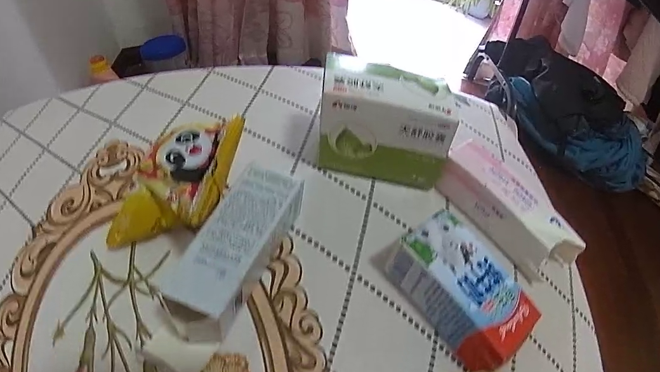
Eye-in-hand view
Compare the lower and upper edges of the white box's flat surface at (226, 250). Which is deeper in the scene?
upper
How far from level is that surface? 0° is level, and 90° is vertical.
2 deg
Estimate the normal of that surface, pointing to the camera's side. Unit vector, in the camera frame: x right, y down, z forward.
(0.15, -0.69, -0.71)
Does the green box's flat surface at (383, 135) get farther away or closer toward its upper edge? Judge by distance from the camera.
closer
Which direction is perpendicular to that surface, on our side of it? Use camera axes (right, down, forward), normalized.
(-0.06, 0.71, -0.71)
